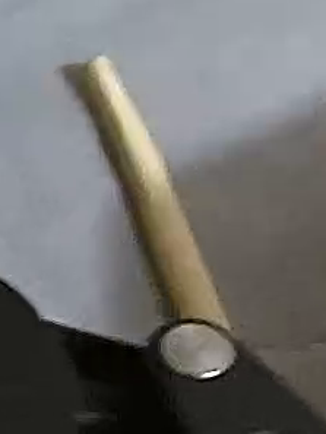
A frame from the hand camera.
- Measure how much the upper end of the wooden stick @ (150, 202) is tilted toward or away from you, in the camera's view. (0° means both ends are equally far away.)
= 2° away from me
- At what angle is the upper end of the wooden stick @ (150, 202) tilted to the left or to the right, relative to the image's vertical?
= 23° to the left
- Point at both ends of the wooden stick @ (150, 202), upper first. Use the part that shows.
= (87, 56) and (208, 348)
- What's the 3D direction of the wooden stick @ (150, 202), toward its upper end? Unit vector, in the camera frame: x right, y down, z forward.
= [-0.41, -0.91, 0.02]
